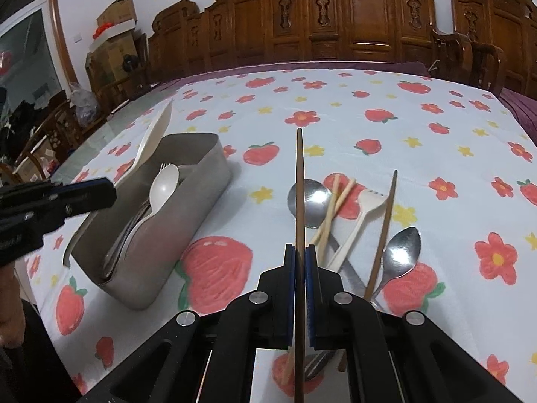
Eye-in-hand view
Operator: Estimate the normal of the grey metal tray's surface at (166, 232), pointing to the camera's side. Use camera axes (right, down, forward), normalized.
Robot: (0.89, 0.15, -0.42)
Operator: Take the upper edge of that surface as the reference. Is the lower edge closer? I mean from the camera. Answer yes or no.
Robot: No
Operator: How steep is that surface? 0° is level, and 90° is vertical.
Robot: 90°
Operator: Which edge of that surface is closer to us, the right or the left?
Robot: The left edge
